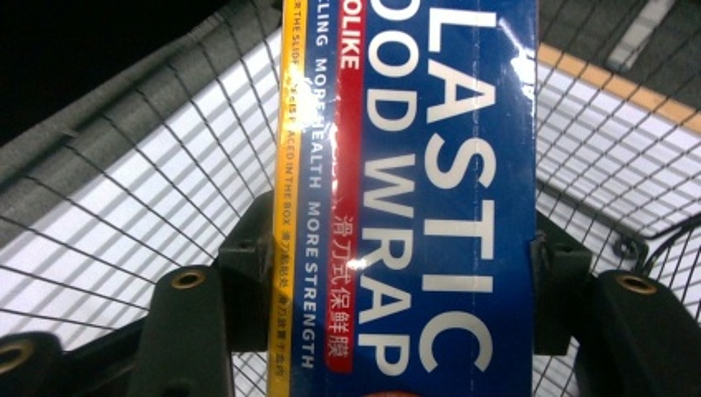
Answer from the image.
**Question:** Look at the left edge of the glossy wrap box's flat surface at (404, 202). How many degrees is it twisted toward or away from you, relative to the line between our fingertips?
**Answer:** Away from me by 1 degree

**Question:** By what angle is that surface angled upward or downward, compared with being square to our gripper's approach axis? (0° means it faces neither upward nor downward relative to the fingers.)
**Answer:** Upward by 19 degrees

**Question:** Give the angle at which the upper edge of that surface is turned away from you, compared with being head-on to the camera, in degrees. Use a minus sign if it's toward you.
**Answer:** 0

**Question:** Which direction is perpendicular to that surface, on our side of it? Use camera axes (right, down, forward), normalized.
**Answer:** [-0.02, -0.02, -1.00]

